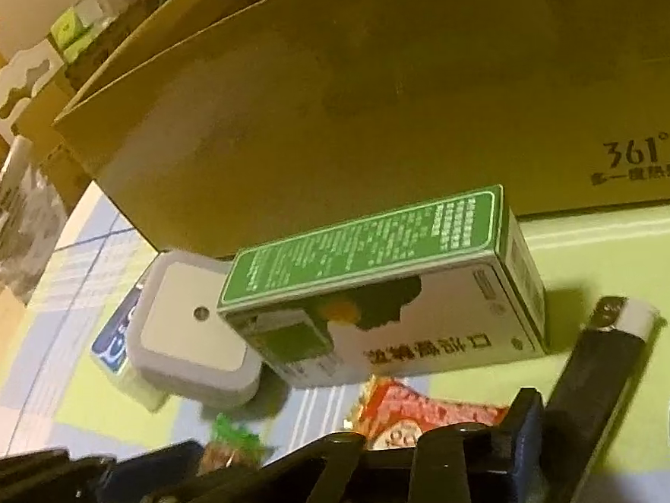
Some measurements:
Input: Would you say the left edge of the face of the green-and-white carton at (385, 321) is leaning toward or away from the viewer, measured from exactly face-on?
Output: away
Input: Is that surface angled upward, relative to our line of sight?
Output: no
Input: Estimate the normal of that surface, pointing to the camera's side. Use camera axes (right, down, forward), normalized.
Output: (-0.26, 0.70, -0.67)
